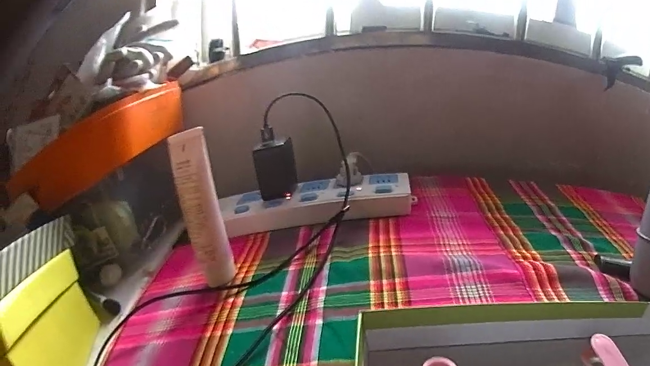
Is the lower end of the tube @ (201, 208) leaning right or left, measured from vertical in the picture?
Right
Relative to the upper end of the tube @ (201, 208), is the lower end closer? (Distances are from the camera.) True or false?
False
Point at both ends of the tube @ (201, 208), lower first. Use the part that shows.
(221, 286) and (188, 129)
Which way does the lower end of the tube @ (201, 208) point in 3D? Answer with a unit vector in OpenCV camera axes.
[0.09, 0.96, 0.26]
